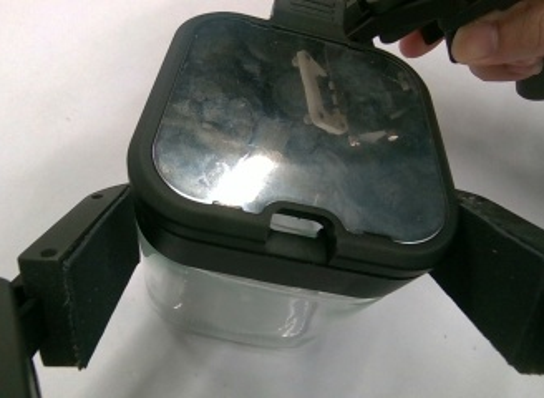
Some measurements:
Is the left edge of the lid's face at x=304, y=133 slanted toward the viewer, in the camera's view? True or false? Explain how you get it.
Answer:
Normal (right, down, forward): [0.21, -0.51, -0.83]
Result: true
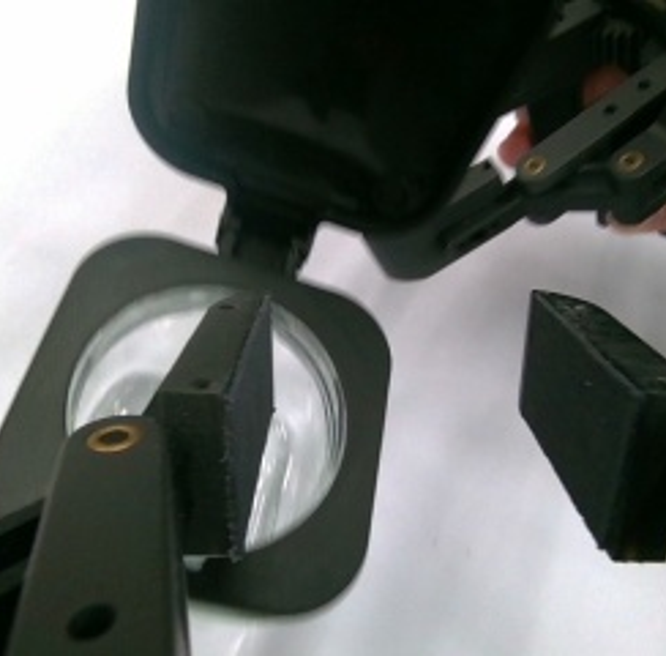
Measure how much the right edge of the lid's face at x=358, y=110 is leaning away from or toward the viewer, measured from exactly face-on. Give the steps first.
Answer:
Normal (right, down, forward): [-0.14, 0.71, -0.69]
Result: 7 deg toward
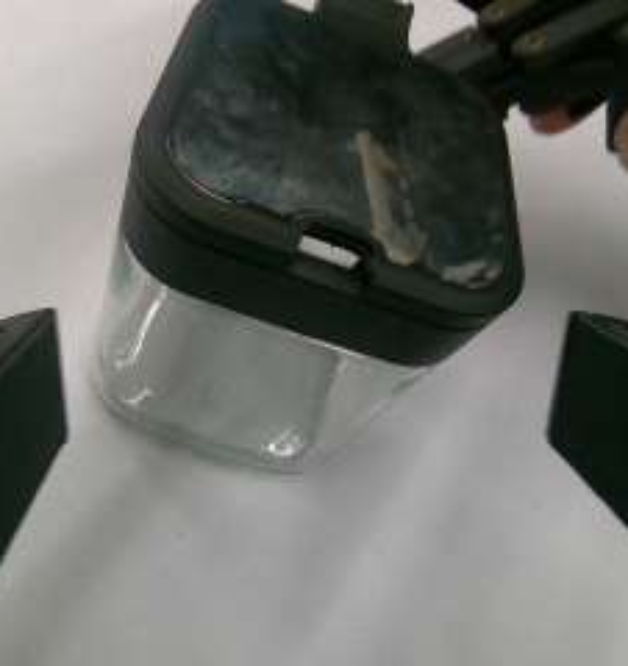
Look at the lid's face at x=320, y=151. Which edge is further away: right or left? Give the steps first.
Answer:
Normal (right, down, forward): [0.37, -0.51, -0.77]
Result: right
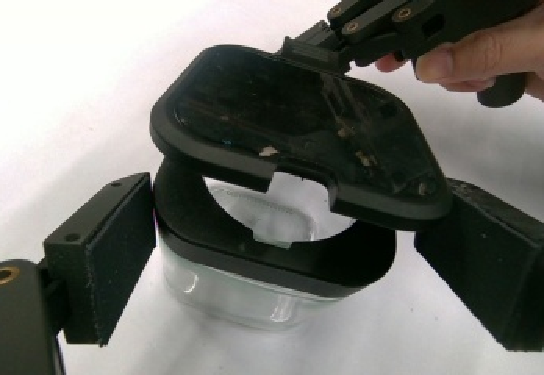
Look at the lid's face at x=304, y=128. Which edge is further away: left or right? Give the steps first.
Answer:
Normal (right, down, forward): [0.20, -0.63, -0.75]
Result: right
